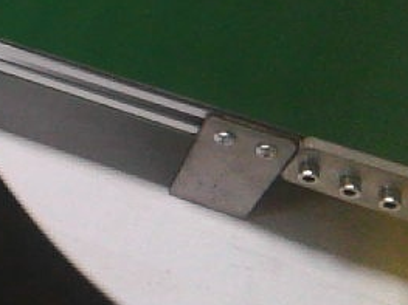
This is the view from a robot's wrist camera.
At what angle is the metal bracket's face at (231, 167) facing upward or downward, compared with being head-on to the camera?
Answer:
58° down
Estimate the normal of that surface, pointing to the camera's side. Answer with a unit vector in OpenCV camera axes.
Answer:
x=-0.18, y=0.83, z=-0.53
